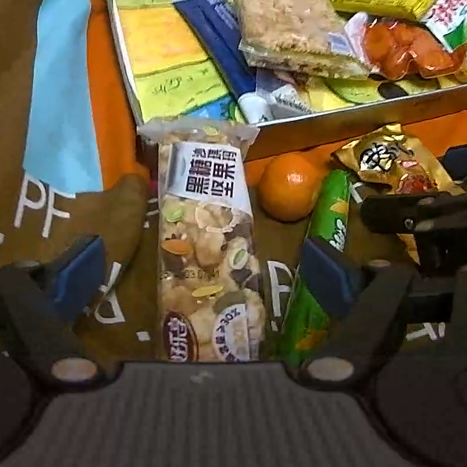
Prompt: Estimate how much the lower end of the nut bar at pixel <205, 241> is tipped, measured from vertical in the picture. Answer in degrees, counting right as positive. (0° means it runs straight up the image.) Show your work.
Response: Ends: lower <215, 365>; upper <195, 116>
Result: 4

